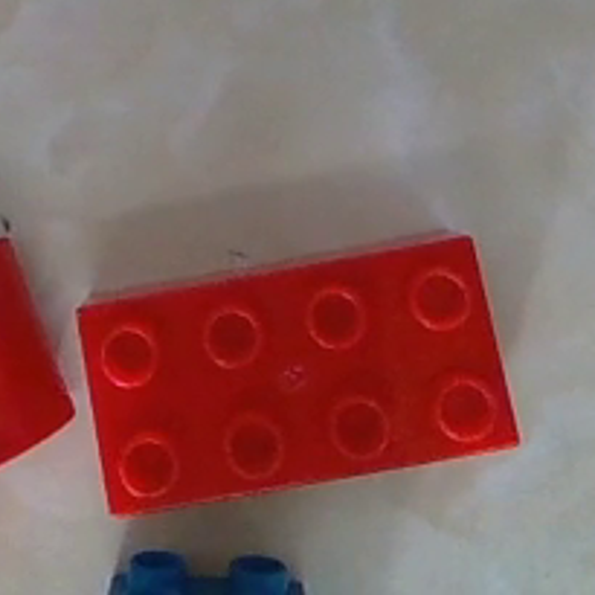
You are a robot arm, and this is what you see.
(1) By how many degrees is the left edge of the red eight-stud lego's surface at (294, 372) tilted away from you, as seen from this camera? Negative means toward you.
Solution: -4
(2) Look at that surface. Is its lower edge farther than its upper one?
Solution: Yep
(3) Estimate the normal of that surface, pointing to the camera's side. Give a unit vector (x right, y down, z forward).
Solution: (0.08, 0.08, -0.99)
